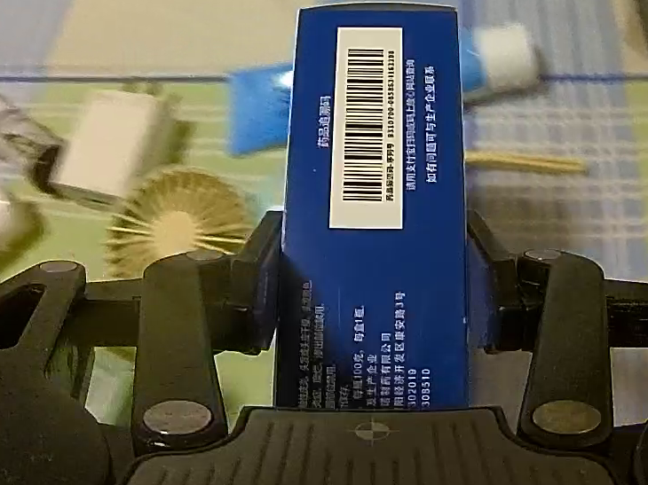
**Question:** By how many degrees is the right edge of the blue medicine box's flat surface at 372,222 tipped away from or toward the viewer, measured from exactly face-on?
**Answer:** 1 degree toward.

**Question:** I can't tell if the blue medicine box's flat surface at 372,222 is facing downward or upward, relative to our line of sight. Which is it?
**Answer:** Up.

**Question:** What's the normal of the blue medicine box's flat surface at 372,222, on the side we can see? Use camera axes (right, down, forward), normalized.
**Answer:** x=-0.09, y=-0.24, z=-0.97

